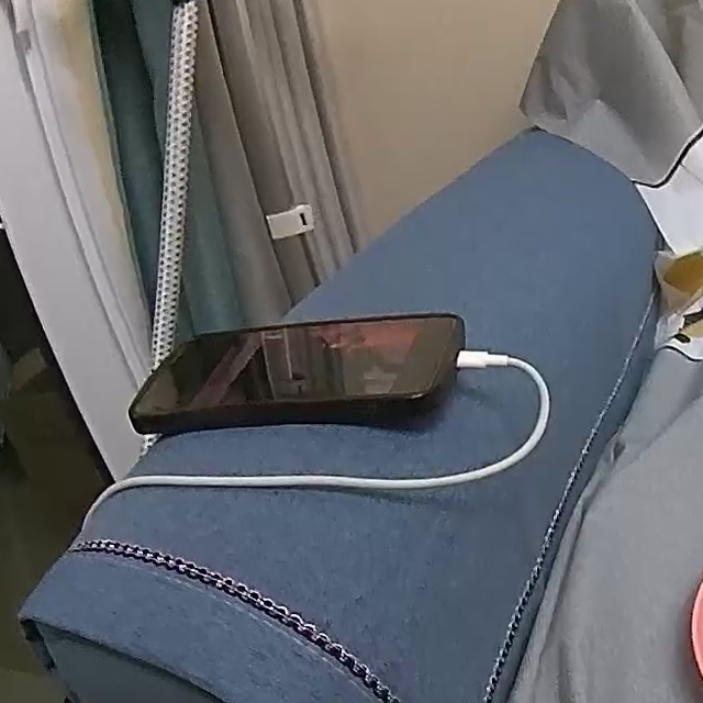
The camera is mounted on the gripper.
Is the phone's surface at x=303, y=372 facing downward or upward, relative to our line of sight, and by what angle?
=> 60 degrees up
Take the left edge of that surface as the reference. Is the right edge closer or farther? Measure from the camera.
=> closer
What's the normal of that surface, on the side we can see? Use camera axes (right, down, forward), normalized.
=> x=-0.20, y=-0.85, z=-0.48
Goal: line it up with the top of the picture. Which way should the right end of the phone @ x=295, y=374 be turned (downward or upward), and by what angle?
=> turn it 6 degrees down
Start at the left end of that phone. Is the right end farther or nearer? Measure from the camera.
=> nearer
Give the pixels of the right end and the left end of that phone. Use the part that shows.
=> x=465, y=361 and x=127, y=395
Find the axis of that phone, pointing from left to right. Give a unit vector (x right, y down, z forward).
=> x=0.96, y=-0.06, z=-0.29
